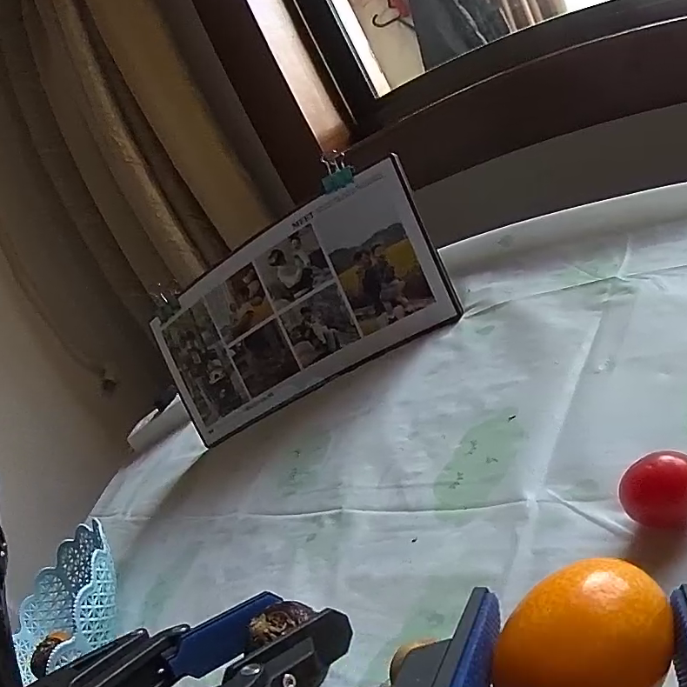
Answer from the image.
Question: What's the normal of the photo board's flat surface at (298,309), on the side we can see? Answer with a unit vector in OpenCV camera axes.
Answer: [-0.39, 0.20, -0.90]

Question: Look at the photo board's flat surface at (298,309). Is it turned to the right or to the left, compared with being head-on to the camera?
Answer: left

